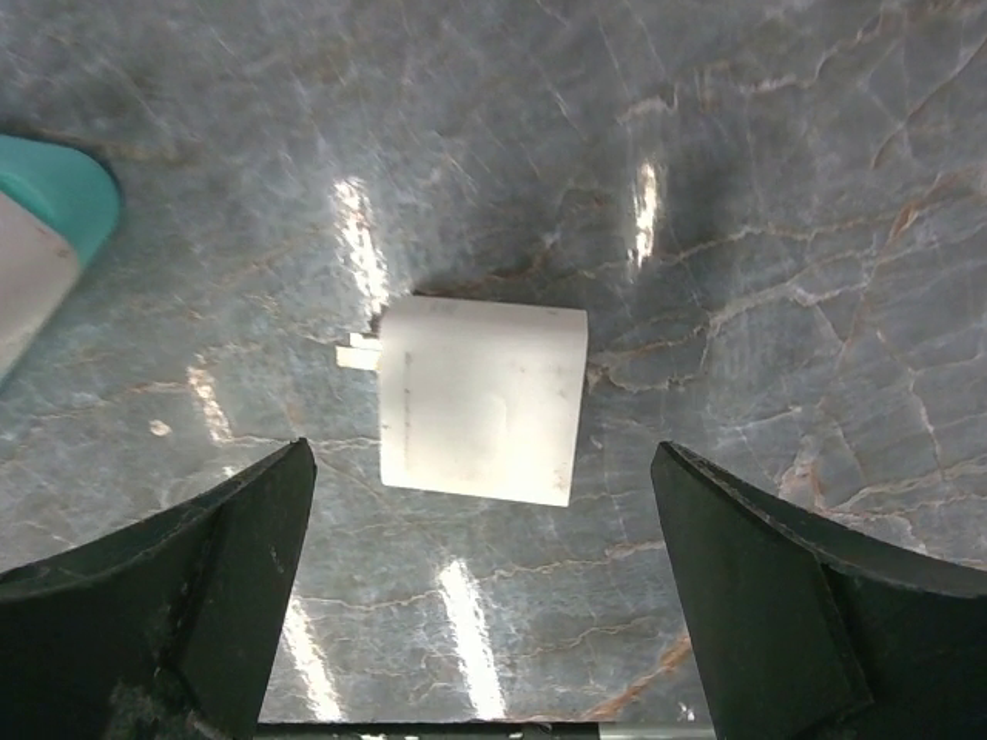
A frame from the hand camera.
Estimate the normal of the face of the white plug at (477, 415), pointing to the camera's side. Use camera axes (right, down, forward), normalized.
x=-0.13, y=0.36, z=-0.92
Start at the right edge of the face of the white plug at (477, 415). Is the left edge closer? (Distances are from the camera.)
no
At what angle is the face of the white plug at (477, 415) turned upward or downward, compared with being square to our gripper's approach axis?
up by 28°
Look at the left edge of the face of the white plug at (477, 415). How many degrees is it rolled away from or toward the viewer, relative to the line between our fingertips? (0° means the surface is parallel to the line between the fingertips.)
away by 8°
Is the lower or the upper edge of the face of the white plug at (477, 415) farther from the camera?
lower
